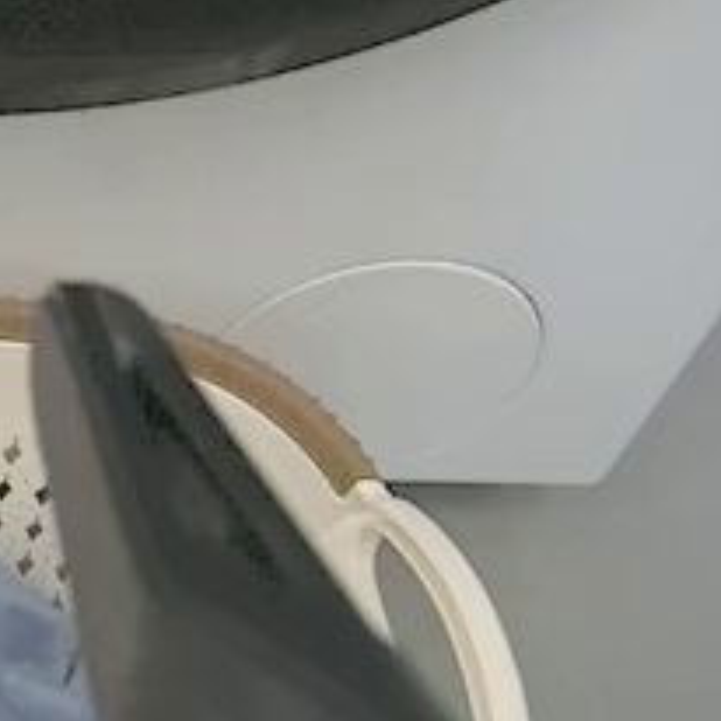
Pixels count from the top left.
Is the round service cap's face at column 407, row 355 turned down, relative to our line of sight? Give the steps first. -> Normal (right, down, forward): x=0.25, y=0.79, z=-0.56
Result: Yes
